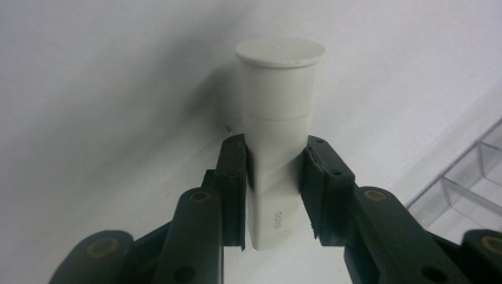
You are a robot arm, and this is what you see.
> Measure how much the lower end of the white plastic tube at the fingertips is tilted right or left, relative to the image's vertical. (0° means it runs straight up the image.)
1° left
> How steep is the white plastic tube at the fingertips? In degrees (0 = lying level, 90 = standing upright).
3°
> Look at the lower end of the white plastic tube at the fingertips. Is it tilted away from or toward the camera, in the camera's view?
away
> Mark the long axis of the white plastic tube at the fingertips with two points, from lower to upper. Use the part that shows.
274,250 and 279,38
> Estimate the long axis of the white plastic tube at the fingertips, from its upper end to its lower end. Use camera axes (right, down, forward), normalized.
x=0.03, y=0.86, z=0.52
